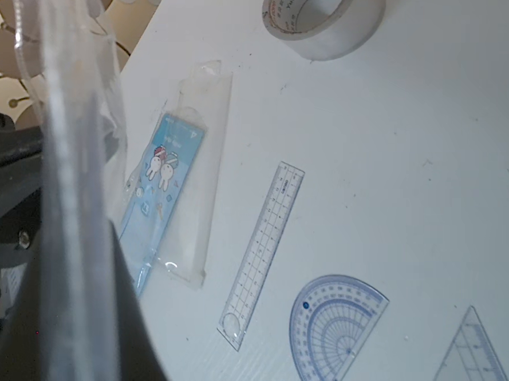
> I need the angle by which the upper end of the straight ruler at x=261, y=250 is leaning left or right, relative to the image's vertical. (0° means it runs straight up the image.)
right by 20°
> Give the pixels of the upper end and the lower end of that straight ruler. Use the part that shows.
x=291, y=165 and x=227, y=343
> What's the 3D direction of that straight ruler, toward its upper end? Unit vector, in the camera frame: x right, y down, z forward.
x=0.41, y=-0.91, z=-0.04
